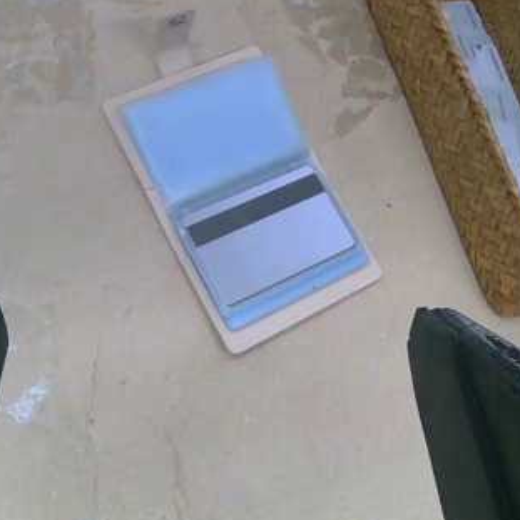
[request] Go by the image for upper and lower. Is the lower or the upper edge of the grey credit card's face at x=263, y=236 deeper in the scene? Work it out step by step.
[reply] Normal (right, down, forward): x=0.27, y=-0.28, z=-0.92
Result: Upper
